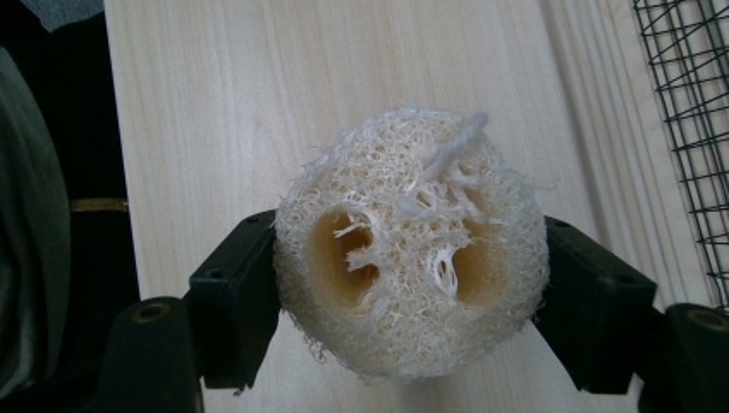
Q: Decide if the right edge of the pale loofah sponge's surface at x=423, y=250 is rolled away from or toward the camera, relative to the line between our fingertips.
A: toward the camera
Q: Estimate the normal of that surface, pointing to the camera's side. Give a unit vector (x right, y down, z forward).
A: [-0.16, 0.04, -0.99]
